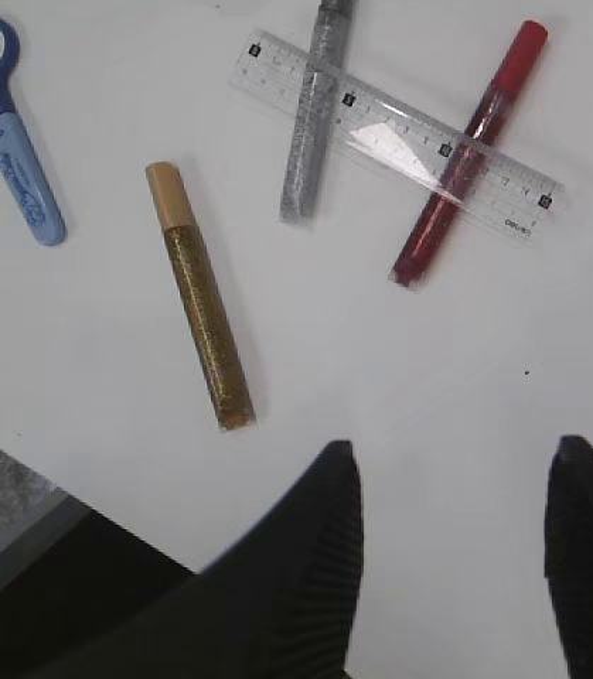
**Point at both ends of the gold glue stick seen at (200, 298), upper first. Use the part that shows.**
(159, 162) and (239, 428)

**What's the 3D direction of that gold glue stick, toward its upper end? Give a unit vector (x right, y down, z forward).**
[-0.29, -0.95, 0.11]

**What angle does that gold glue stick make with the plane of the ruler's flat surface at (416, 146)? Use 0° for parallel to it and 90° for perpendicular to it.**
3 degrees

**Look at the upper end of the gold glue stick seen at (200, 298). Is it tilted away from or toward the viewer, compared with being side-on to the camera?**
away

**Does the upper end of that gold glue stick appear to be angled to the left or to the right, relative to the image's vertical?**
left

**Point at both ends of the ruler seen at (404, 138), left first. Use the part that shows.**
(244, 45) and (550, 221)

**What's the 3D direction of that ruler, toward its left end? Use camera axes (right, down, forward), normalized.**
[-0.81, -0.52, 0.28]

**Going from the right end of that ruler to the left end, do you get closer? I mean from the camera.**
no

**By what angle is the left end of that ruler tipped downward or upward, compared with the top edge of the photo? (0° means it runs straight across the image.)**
30 degrees up

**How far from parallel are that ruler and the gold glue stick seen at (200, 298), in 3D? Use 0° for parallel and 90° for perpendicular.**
41 degrees

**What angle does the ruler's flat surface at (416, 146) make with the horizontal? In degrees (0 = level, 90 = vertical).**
3 degrees

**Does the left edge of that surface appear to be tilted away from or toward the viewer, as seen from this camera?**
away

